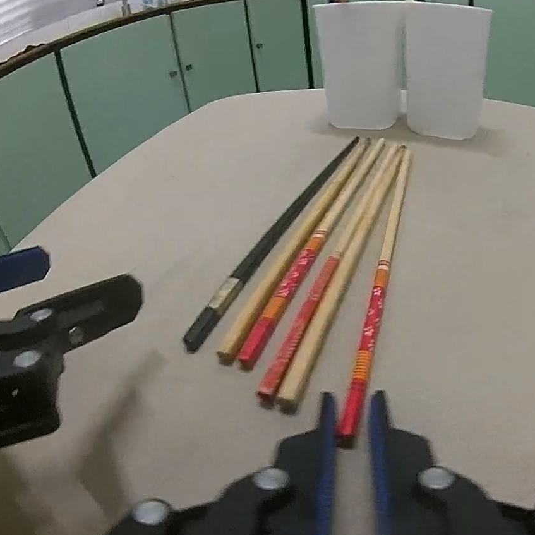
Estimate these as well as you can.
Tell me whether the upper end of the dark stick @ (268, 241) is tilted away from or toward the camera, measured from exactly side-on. Away from the camera.
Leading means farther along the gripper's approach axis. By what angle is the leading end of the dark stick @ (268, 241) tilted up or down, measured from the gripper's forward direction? 30 deg up.
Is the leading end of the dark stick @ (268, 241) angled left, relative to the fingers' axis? No.
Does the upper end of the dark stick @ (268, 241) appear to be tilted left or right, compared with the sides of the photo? Right.
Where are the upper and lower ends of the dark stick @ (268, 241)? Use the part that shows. (358, 138) and (186, 349)
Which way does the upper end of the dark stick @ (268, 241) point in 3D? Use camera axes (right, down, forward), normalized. [0.45, -0.60, 0.66]
